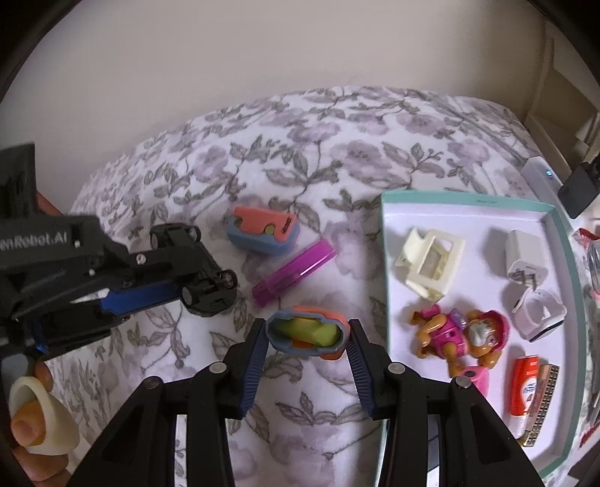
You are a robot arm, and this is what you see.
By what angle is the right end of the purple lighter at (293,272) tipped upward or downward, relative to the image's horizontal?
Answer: Up by 36°
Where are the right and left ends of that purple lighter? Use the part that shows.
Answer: (331,245) and (254,300)
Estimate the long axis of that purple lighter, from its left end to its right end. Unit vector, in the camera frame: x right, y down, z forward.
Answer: (0.81, -0.58, 0.04)
